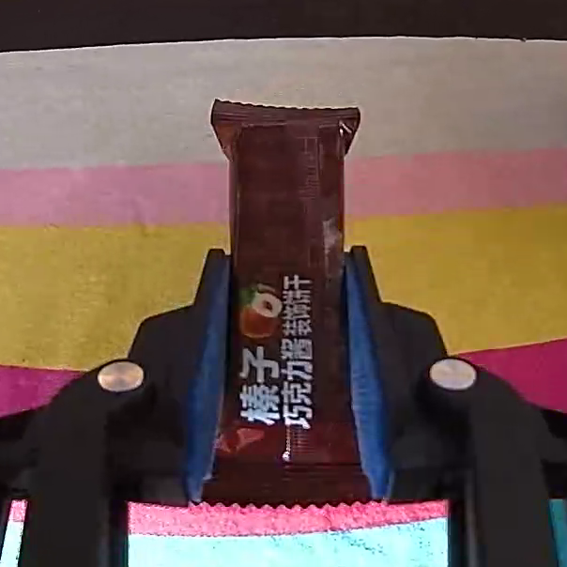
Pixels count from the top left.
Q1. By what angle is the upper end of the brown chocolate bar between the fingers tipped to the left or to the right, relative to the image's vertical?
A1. 1° to the left

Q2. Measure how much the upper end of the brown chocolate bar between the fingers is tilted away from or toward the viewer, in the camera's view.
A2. 28° away from the viewer

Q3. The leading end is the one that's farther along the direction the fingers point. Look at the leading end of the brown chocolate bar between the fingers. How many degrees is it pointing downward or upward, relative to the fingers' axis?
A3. 32° upward

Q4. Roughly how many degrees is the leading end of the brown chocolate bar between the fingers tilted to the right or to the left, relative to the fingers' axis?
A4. 1° to the left

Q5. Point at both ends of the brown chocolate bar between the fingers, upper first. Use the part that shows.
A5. <285, 99> and <289, 504>

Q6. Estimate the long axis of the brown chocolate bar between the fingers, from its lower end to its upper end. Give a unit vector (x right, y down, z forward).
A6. x=-0.01, y=-0.89, z=0.45

